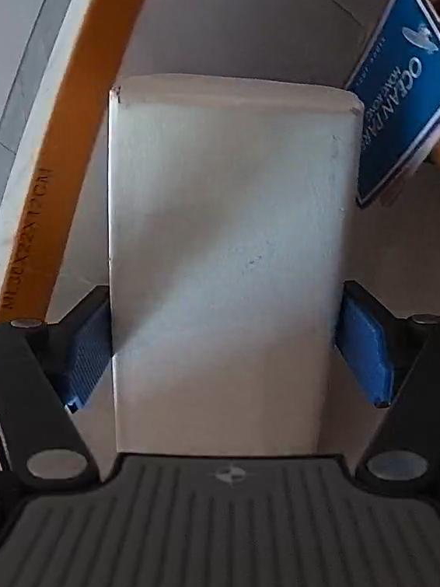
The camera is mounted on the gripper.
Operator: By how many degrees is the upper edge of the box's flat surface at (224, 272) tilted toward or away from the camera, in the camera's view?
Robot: 24° toward
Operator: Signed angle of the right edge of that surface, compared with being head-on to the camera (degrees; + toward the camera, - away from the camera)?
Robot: 0
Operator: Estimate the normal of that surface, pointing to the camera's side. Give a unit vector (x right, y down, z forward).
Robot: [-0.01, 0.44, -0.90]
